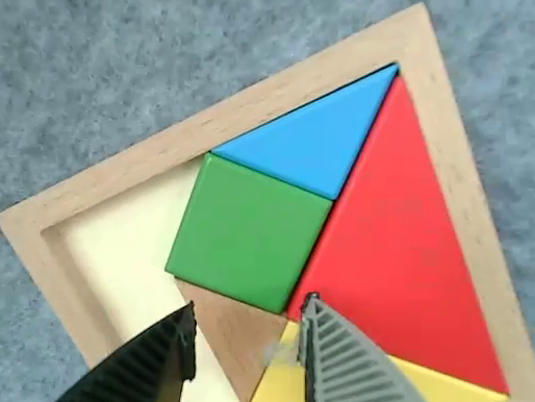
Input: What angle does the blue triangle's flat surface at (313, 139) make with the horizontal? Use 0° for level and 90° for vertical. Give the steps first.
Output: Normal (right, down, forward): x=-0.01, y=0.17, z=-0.99
Up: x=0.00, y=0.22, z=-0.98
Result: 3 deg
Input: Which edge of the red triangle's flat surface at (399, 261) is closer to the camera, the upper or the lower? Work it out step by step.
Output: Normal (right, down, forward): x=0.02, y=0.21, z=-0.98
Result: The upper edge
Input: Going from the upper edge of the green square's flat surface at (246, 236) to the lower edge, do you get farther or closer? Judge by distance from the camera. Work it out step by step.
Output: Normal (right, down, forward): x=-0.02, y=0.20, z=-0.98
Result: Farther
